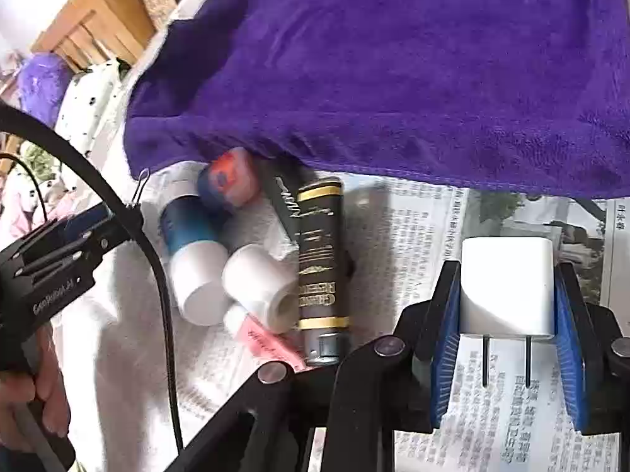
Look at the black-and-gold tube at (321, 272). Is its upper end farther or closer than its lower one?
farther

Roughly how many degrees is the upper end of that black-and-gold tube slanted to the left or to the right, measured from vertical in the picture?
left by 2 degrees

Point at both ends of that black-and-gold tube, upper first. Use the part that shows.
(322, 176) and (327, 366)

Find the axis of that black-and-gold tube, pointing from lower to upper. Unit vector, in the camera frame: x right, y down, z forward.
x=0.03, y=-0.95, z=0.33

